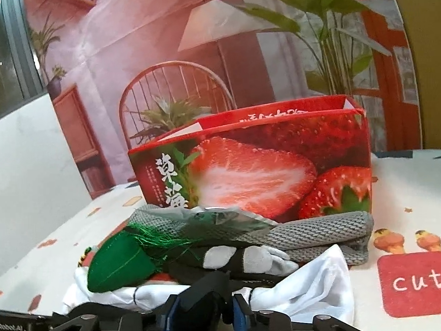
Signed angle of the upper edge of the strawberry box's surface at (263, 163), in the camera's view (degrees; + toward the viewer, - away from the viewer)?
20
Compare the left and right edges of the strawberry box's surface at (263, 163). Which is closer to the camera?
The right edge
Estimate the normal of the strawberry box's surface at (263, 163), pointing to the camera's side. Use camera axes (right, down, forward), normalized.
[-0.38, 0.35, -0.86]
